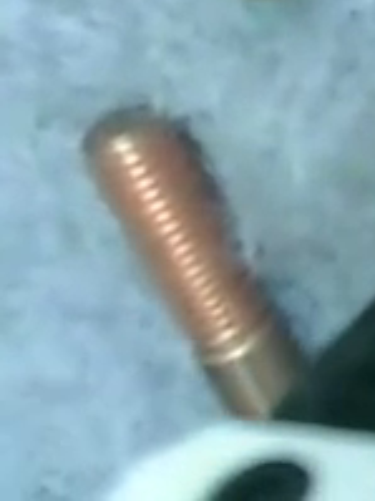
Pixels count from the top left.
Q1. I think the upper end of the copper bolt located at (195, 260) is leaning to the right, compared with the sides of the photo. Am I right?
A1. No

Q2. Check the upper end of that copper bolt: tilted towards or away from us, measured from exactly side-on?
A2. Towards us

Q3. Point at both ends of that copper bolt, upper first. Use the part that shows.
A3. (116, 111) and (275, 410)

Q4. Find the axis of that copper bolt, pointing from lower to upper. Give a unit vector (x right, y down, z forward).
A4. (-0.42, -0.78, -0.46)

